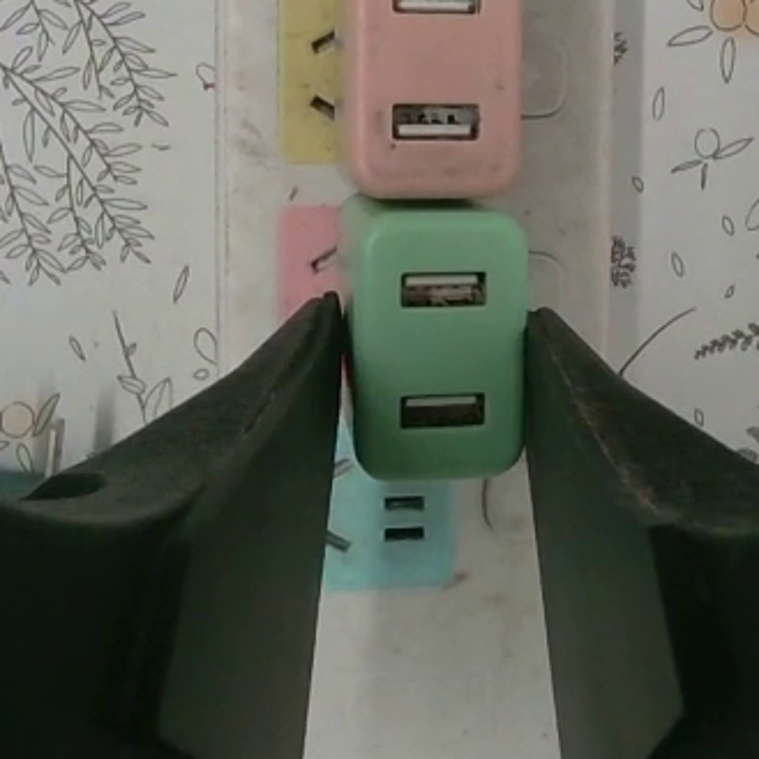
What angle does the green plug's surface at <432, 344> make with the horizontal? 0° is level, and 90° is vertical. 2 degrees
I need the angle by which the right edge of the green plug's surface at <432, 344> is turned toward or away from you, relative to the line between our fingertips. 6 degrees away from me
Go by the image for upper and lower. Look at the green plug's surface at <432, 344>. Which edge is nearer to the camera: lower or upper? The upper edge
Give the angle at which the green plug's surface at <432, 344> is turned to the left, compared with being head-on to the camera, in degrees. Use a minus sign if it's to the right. -5
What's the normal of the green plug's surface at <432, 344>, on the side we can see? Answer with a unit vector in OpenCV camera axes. [0.04, 0.25, -0.97]
